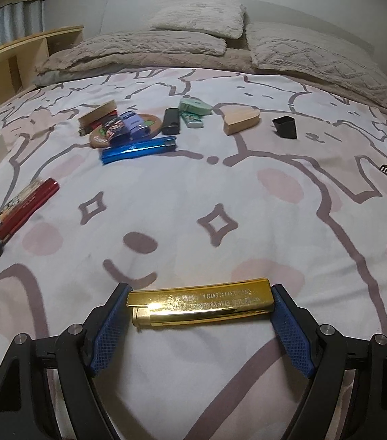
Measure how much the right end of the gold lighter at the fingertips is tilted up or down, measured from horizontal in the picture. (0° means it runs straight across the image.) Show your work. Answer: Ends: right <274, 295>; left <126, 310>
Result: up by 6°
